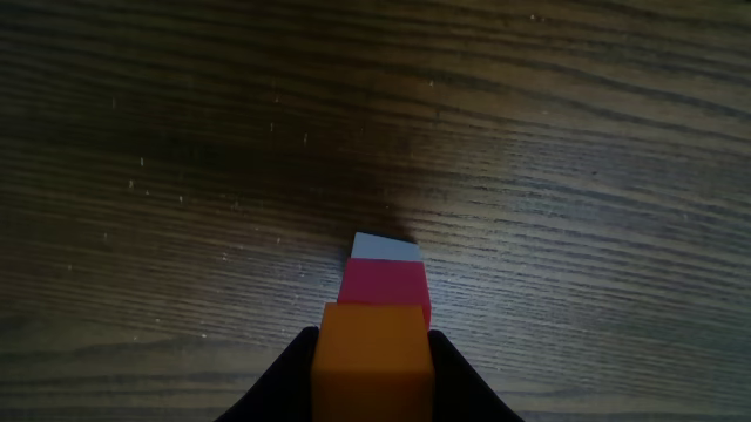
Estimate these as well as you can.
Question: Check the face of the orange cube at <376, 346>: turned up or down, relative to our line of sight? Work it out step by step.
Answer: Normal (right, down, forward): x=-0.01, y=-0.93, z=-0.37
Result: up

